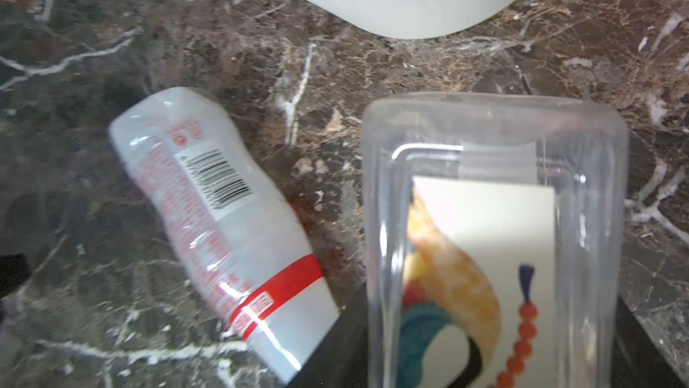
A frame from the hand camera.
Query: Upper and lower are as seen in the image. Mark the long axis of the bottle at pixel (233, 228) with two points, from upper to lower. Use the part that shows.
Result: (149, 95) and (313, 355)
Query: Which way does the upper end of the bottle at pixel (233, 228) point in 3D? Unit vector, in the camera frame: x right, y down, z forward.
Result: x=-0.59, y=-0.78, z=0.23
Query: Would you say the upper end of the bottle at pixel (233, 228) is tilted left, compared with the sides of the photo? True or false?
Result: true
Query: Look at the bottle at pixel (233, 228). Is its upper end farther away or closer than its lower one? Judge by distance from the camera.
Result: farther away
